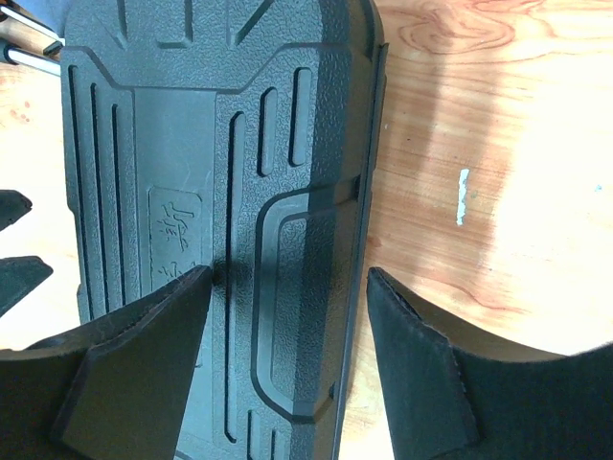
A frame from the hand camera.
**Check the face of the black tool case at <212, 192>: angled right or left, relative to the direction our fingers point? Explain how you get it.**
Normal (right, down, forward): x=-0.40, y=0.22, z=-0.89
Fingers: x=0.00, y=-0.77, z=0.64
Result: left

